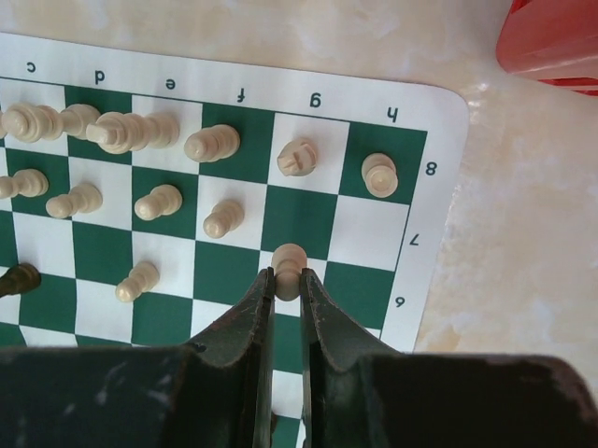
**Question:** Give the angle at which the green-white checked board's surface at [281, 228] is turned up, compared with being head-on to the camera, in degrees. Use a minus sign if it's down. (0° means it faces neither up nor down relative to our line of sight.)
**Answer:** -17

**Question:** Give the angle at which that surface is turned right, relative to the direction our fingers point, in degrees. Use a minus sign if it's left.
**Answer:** -8

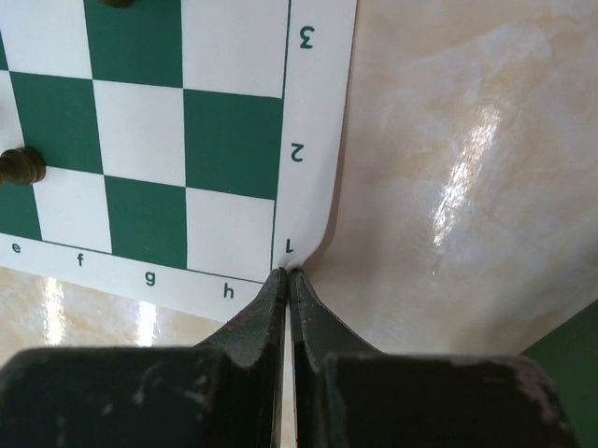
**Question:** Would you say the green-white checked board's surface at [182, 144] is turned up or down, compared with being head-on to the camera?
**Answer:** Down.

